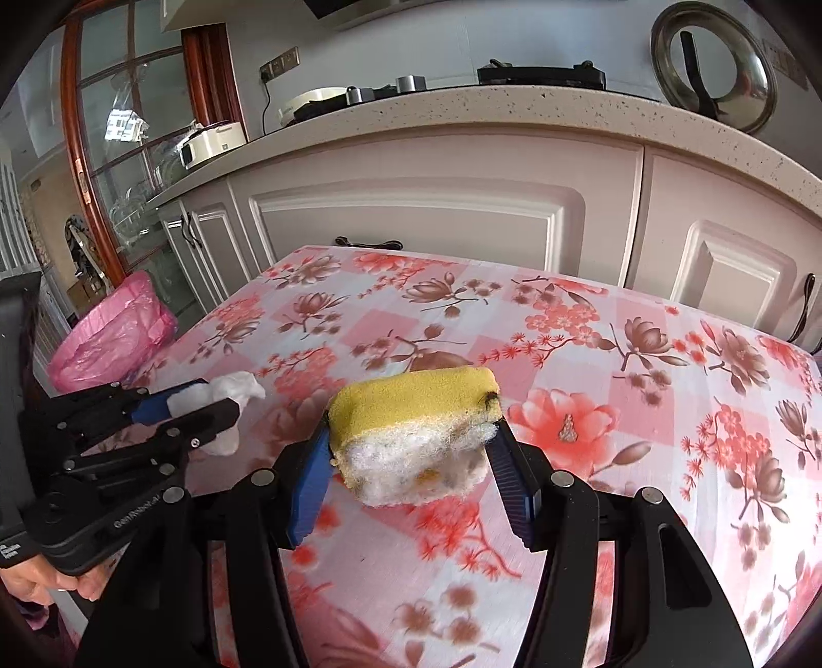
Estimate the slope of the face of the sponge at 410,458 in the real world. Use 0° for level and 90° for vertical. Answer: 82 deg
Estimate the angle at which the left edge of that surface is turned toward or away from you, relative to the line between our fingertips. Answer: 7 deg toward
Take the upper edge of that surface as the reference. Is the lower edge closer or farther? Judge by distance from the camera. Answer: Farther
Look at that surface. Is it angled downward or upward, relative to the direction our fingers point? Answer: Down
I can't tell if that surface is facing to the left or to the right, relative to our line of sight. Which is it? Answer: Right
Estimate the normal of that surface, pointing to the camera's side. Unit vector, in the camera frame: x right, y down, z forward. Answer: [0.12, 0.49, -0.86]
